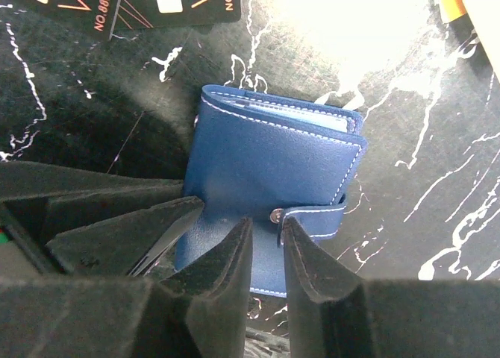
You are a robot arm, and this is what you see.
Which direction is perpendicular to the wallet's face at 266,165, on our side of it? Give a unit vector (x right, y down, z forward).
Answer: [0.00, 0.53, -0.85]
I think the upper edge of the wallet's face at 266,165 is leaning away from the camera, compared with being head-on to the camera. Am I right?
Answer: no
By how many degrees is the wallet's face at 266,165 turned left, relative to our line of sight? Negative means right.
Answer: -2
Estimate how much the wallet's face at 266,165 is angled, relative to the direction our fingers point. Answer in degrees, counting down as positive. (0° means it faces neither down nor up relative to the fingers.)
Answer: -17
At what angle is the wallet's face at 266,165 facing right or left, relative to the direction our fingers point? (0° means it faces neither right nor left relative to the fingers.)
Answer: right by 2 degrees
